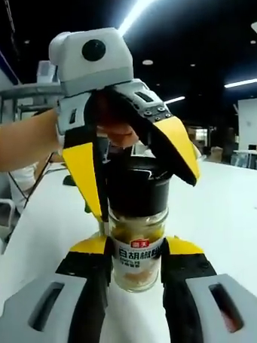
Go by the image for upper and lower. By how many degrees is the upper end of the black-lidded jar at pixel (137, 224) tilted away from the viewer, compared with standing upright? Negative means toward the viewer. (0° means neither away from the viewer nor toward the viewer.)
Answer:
-2
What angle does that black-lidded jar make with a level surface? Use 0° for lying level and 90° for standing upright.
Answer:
87°
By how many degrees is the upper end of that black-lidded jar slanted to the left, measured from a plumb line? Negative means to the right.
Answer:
-2
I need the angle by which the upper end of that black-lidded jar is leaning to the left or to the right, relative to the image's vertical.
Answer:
1° right
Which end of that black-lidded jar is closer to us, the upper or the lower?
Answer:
upper
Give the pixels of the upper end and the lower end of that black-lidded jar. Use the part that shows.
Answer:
(139, 156) and (135, 291)
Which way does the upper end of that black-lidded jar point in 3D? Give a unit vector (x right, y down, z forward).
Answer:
(0.01, -0.97, -0.24)
